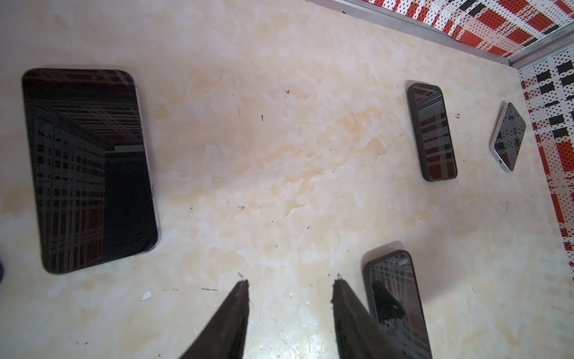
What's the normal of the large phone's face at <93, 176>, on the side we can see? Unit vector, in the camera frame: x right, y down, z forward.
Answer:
x=0.36, y=-0.14, z=-0.92
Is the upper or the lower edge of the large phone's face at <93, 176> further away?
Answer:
The upper edge.
